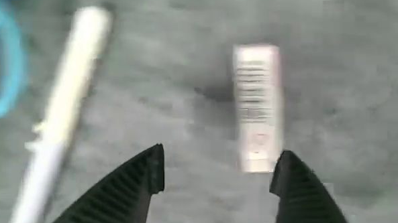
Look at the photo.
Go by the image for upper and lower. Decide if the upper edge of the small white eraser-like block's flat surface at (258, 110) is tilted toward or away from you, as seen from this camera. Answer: Toward.
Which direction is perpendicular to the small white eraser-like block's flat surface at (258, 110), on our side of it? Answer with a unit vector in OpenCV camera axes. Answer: (-0.08, 0.31, -0.95)
